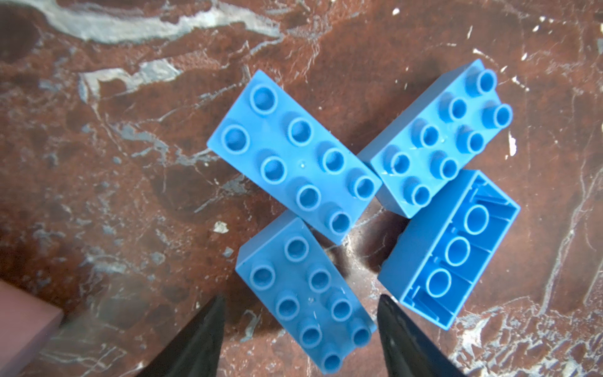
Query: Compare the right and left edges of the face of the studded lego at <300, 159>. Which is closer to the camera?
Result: left
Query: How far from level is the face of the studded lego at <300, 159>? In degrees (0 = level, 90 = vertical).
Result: 2 degrees
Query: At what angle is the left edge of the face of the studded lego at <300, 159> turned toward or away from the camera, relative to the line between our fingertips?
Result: toward by 10 degrees
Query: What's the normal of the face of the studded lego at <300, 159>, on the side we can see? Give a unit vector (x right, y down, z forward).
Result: x=0.20, y=0.10, z=-0.98
